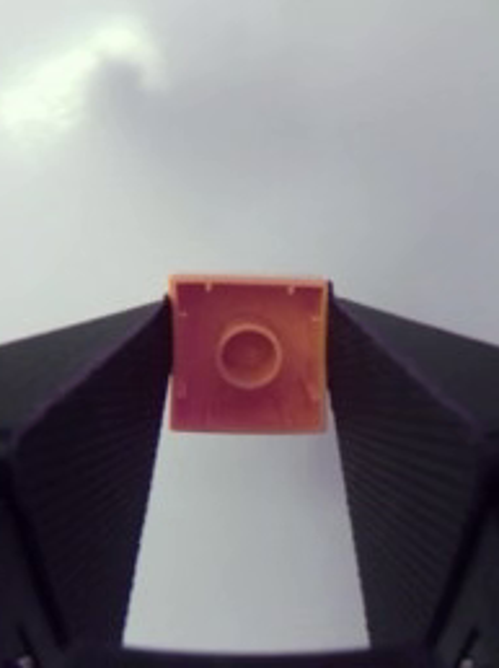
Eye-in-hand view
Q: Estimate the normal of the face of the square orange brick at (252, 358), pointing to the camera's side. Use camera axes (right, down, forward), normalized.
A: (-0.02, 0.20, -0.98)
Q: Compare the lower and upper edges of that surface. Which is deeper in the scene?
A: the lower edge
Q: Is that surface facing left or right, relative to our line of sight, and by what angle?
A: left by 1°
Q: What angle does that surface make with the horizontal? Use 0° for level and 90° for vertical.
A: 14°
